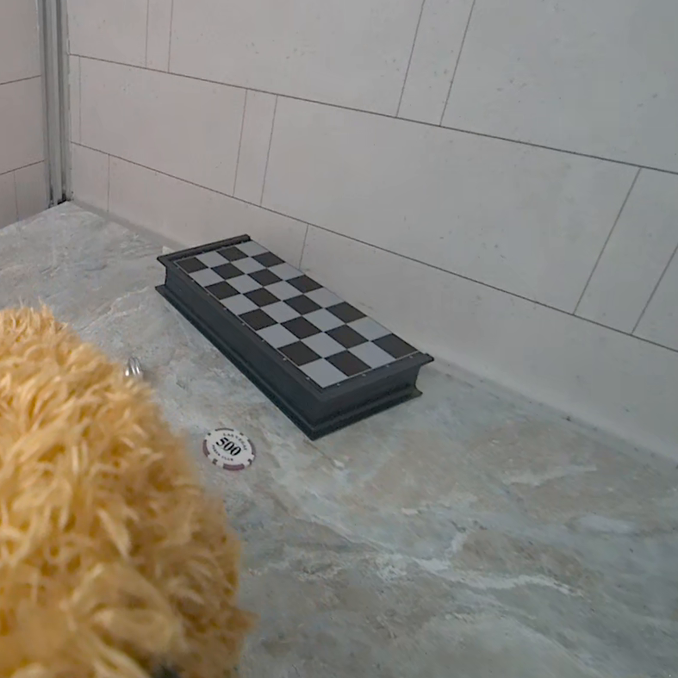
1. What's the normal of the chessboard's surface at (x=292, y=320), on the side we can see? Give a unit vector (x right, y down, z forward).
[0.20, -0.81, -0.55]
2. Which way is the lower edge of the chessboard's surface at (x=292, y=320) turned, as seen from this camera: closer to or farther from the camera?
closer
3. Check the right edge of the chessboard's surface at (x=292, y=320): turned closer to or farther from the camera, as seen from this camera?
farther
